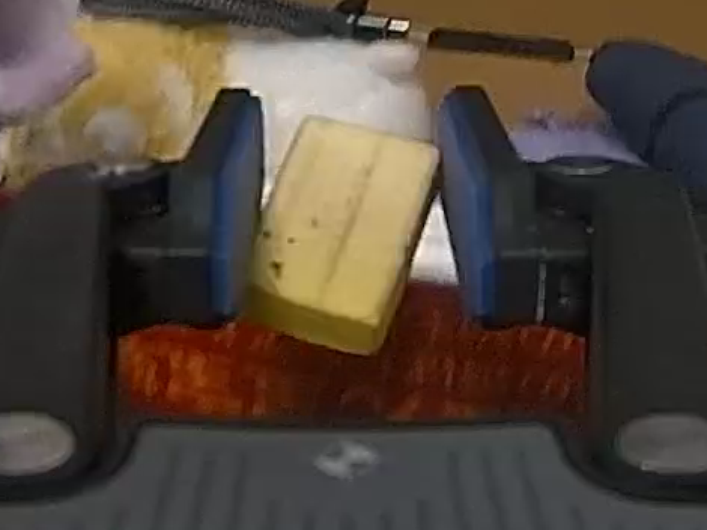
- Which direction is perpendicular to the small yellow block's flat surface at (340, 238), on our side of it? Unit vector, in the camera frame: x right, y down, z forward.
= (0.10, -0.47, -0.88)
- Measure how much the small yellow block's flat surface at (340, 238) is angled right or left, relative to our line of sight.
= 6° right
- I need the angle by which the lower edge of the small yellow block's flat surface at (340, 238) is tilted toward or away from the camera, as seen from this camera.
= 29° toward
